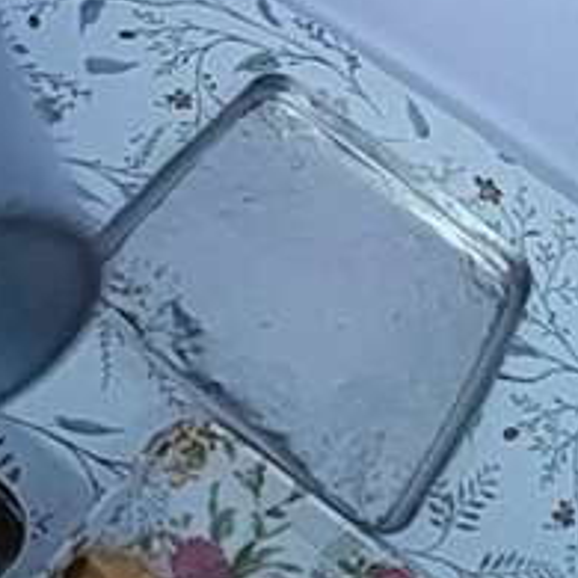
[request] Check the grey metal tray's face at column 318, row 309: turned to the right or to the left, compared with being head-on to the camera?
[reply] To the right.
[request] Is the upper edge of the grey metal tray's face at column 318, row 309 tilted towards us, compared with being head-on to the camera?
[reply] No.
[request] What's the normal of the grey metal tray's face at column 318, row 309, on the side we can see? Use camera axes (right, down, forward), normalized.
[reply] (0.42, -0.52, -0.74)
